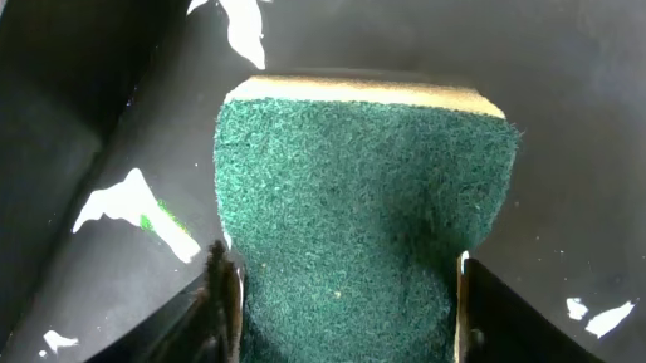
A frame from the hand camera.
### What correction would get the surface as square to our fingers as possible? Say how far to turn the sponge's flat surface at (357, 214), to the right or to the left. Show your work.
Normal (right, down, forward): (-0.10, 0.38, -0.92)
Fingers: (0.06, -0.53, 0.84)
Result: Turn it right by 2 degrees

